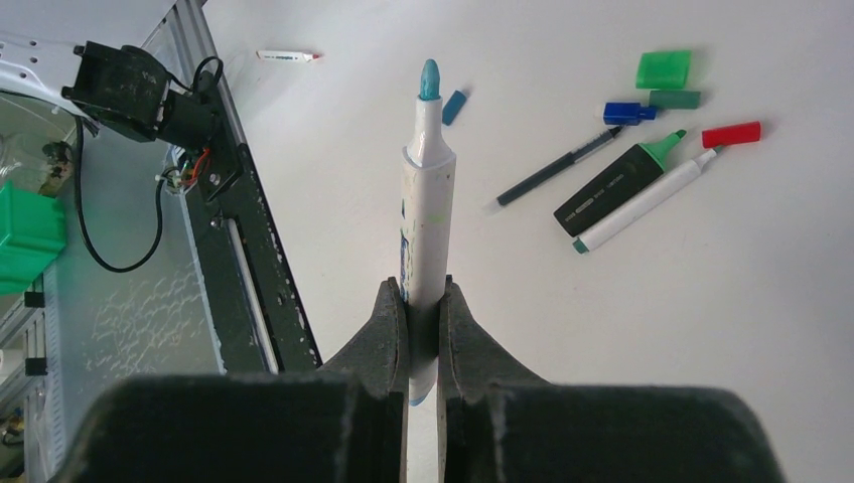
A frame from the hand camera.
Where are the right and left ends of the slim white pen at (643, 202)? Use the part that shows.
(721, 147) and (576, 249)
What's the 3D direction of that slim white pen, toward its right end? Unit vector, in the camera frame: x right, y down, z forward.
[0.74, -0.60, -0.31]
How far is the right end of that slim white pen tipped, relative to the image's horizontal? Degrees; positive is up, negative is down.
35
